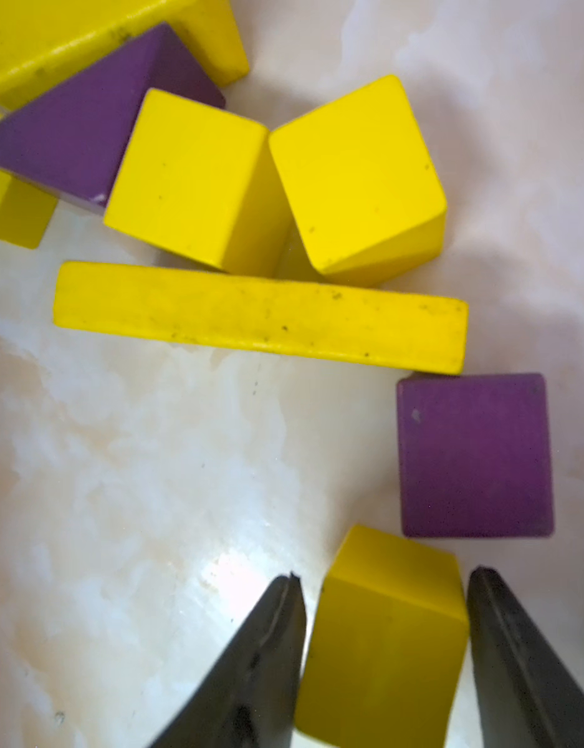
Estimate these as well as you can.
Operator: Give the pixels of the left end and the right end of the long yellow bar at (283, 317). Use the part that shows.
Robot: (55, 291) and (466, 338)
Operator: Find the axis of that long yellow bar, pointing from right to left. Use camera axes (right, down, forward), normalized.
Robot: (-0.94, -0.12, 0.31)
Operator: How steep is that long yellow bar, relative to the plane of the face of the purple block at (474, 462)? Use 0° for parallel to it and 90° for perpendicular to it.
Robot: 1°
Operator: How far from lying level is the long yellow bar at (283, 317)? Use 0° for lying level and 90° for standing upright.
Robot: 0°
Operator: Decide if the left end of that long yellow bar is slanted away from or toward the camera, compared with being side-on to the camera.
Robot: Away
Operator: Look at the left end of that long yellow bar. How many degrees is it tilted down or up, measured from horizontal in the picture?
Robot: Up by 6°
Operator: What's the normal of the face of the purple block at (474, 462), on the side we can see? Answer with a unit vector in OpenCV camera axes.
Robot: (-0.33, -0.02, -0.94)
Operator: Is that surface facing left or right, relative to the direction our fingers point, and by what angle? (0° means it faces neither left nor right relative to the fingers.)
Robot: Left by 8°
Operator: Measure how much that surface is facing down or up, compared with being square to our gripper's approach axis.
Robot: Up by 30°
